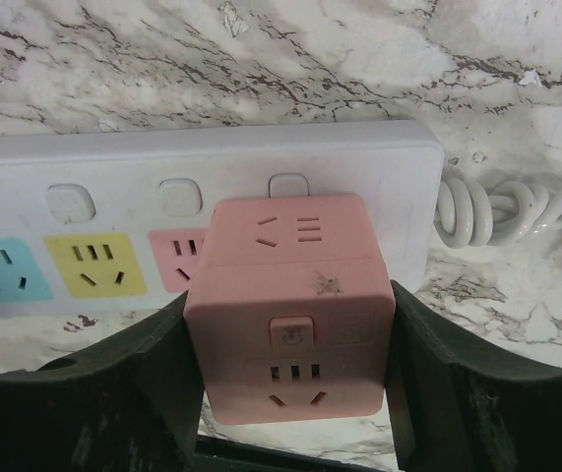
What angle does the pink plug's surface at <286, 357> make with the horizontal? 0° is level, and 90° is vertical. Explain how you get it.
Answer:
Normal (right, down, forward): (0.00, 0.51, -0.86)
Up: (-0.01, 0.55, -0.83)
Result: 3°
